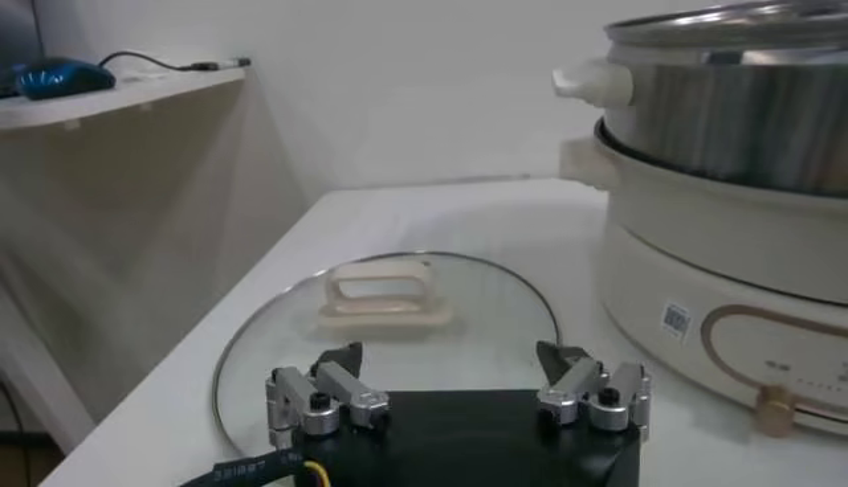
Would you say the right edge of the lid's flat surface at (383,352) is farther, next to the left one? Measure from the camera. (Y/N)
N
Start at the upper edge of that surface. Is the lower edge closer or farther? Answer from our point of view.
Closer
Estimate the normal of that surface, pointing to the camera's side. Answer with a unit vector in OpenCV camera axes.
x=-0.13, y=-0.88, z=-0.46
